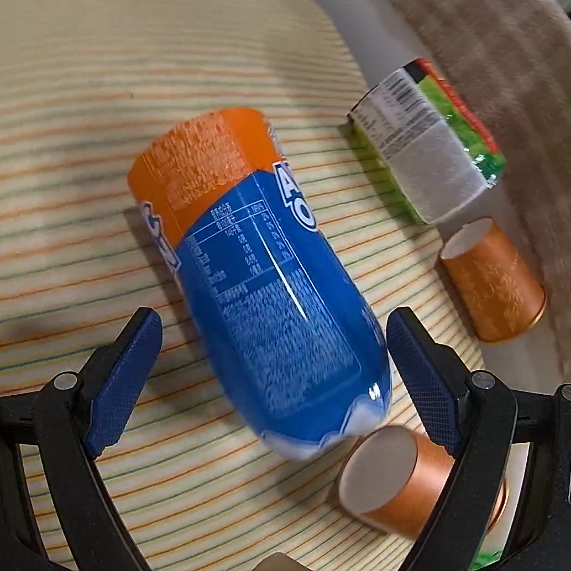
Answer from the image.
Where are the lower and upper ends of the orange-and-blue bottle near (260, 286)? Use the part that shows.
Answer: (347, 443) and (180, 123)
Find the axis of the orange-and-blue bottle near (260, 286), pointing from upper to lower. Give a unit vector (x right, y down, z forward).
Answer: x=0.47, y=0.88, z=0.01
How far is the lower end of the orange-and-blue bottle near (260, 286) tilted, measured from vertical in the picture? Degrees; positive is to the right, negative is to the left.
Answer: 28
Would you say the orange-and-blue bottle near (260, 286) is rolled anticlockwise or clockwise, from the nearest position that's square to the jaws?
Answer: anticlockwise
